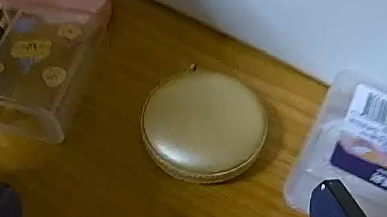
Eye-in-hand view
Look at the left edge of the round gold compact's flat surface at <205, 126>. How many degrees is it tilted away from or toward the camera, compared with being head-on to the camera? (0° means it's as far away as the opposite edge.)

toward the camera by 5 degrees

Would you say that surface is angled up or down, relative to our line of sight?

up

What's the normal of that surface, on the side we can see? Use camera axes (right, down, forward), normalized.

(0.06, -0.54, -0.84)

